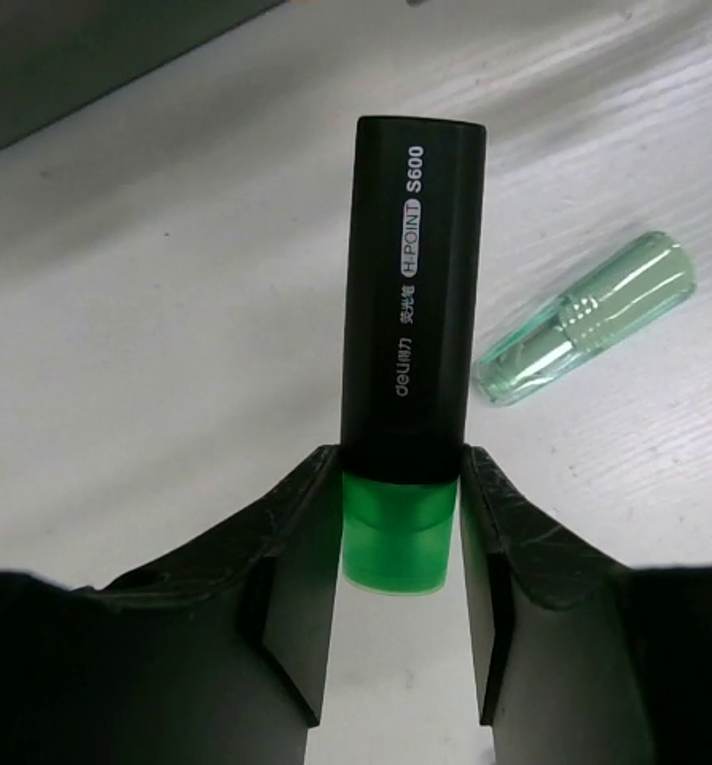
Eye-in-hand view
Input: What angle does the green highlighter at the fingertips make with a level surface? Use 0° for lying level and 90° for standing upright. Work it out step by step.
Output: Ends: upper column 426, row 119; lower column 397, row 593
Axis, lower to upper (right, down, forward): x=0.03, y=-0.94, z=-0.33
Up: x=-0.11, y=0.18, z=-0.98
Result: 9 deg
